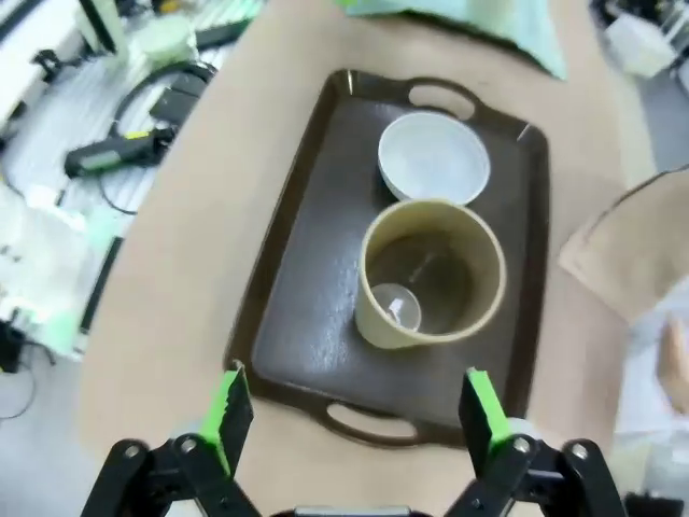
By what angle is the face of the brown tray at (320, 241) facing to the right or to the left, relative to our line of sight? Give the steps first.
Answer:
Normal (right, down, forward): (0.06, -0.33, -0.94)
Result: 0°
